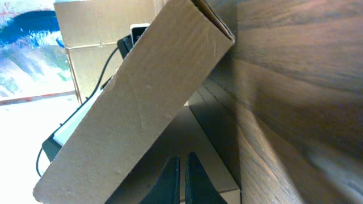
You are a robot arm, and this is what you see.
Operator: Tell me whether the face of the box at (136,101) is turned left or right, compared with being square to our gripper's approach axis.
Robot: Right
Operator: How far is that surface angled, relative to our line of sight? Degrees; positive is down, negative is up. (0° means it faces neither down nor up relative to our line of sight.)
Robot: 18
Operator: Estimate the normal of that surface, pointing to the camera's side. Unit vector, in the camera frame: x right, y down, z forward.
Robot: (0.17, 0.31, -0.94)
